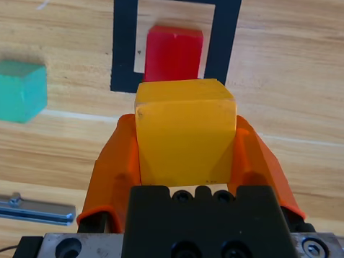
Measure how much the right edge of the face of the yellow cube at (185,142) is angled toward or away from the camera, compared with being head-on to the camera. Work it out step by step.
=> Normal (right, down, forward): x=0.08, y=0.44, z=-0.89
Result: 8 degrees away from the camera
